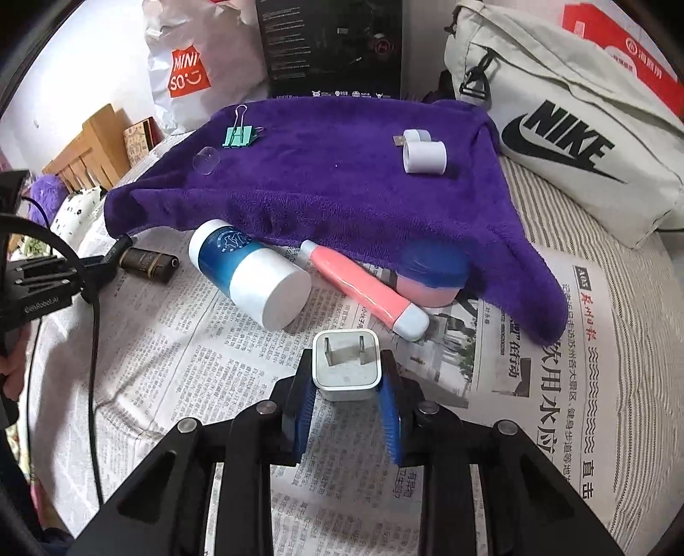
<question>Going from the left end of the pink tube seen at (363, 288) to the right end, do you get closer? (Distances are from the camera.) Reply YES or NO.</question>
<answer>YES</answer>
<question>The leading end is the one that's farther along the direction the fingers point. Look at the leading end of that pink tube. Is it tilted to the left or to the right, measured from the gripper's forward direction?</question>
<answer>To the left</answer>
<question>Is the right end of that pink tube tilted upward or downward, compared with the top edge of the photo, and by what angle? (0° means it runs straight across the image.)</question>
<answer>Downward by 37°</answer>
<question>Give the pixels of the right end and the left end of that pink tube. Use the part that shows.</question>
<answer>(424, 333) and (302, 243)</answer>
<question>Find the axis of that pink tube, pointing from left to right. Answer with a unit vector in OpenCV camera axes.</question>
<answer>[0.72, 0.54, -0.43]</answer>
